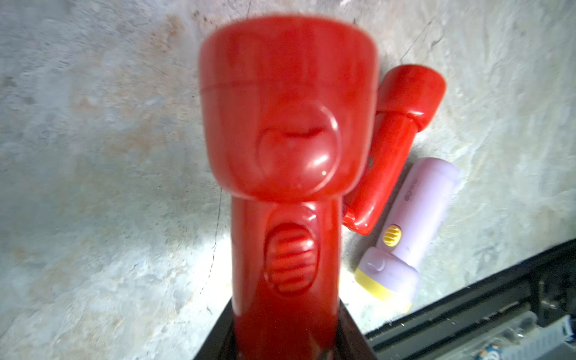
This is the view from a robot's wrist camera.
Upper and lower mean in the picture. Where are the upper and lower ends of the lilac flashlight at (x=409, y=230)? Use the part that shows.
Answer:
(x=442, y=160) and (x=377, y=298)
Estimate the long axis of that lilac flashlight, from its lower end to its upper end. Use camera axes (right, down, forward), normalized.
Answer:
x=0.49, y=-0.87, z=0.09
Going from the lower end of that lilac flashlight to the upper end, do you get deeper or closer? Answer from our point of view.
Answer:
Deeper
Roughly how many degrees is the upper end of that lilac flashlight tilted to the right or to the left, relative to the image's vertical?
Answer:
Right by 25 degrees
